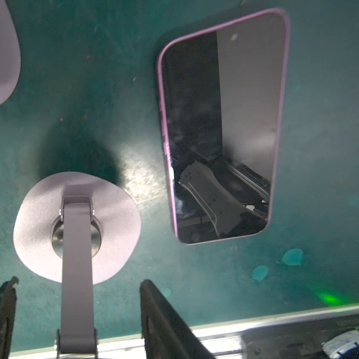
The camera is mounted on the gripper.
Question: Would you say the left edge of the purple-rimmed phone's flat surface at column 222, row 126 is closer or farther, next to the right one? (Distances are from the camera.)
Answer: closer

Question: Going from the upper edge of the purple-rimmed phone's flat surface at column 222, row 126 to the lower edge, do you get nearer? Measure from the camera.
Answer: nope

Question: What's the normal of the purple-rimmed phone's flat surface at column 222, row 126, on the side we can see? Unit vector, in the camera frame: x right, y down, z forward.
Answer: x=0.36, y=0.40, z=-0.85

